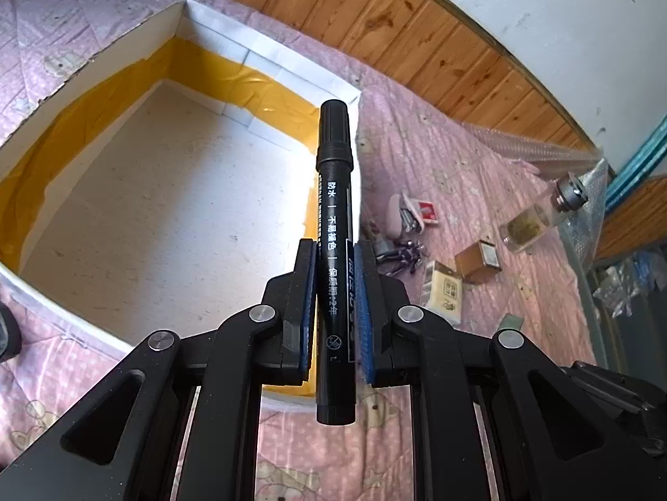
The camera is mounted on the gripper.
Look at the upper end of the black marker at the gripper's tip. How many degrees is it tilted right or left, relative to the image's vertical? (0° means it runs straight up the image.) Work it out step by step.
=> Ends: upper (x=336, y=100); lower (x=335, y=425)
Result: 0 degrees
